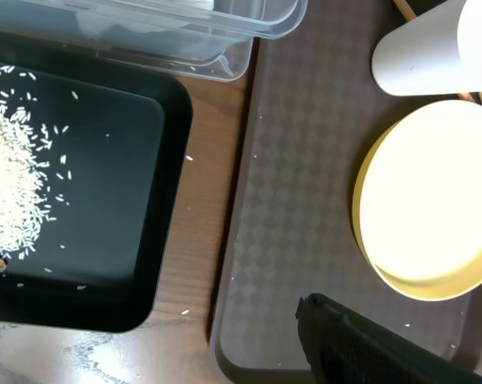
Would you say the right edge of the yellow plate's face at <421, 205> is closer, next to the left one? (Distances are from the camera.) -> no
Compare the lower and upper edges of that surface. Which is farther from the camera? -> lower
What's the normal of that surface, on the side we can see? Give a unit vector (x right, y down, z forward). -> [0.44, 0.11, -0.89]
